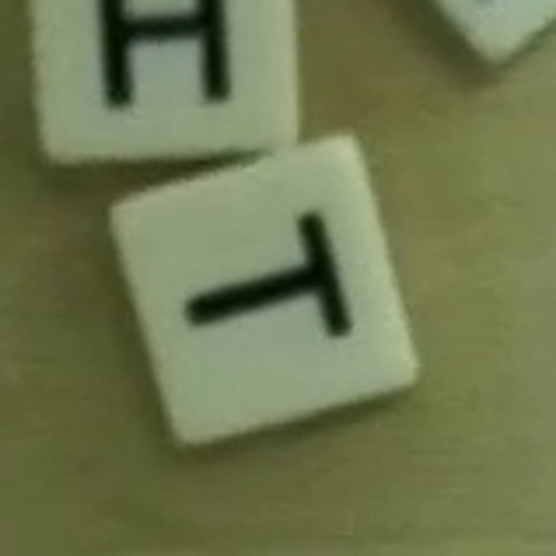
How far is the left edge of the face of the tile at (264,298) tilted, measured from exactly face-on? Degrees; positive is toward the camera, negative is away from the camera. -4
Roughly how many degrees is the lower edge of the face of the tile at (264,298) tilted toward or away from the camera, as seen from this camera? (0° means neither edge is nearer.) away from the camera by 3°
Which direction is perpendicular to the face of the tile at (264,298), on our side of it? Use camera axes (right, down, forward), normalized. [-0.06, 0.05, -1.00]
